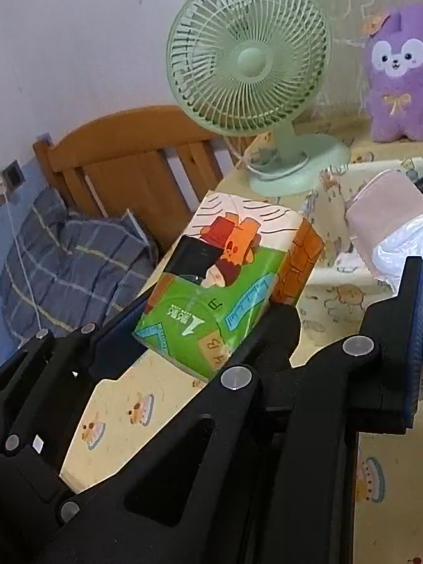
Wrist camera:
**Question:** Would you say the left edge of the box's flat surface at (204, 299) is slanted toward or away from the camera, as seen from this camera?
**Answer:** Away

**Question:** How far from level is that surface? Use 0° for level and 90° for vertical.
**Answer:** 20 degrees

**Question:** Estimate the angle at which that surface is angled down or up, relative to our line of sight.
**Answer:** 27 degrees up

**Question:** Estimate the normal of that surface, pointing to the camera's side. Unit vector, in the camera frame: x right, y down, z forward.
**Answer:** x=-0.44, y=-0.43, z=-0.78

